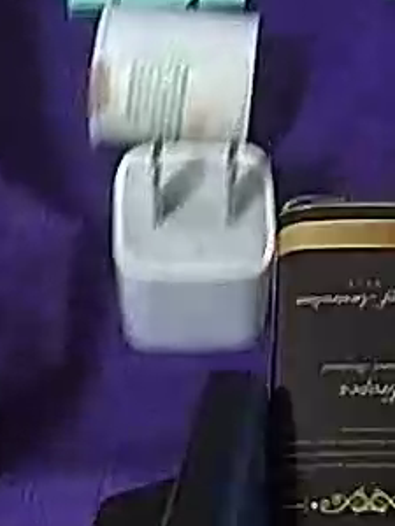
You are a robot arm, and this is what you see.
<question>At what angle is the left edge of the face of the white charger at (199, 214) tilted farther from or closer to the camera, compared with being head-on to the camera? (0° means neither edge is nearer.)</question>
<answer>3° closer</answer>
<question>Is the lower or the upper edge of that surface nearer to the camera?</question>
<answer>lower</answer>
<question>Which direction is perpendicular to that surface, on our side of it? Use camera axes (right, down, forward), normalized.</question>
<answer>x=0.04, y=-0.47, z=-0.88</answer>
